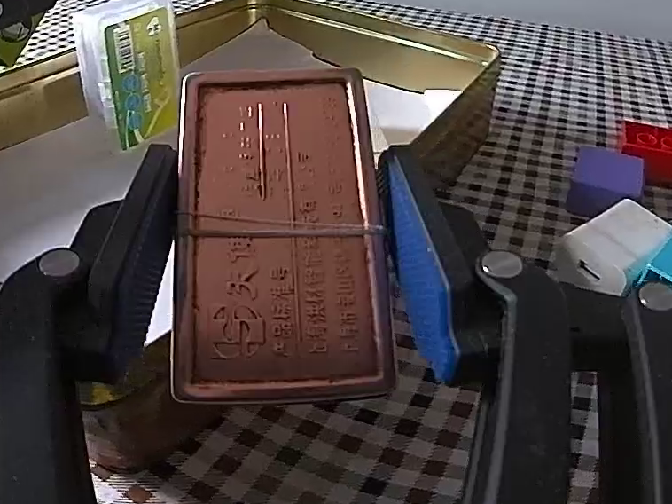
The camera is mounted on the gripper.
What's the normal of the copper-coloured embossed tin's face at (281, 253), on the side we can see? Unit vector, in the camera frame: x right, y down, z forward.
[0.08, -0.29, -0.95]

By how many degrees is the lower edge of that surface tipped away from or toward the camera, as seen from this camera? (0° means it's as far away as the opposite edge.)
16 deg toward.

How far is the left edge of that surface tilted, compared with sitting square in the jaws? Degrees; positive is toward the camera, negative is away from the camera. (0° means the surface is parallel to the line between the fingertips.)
-1

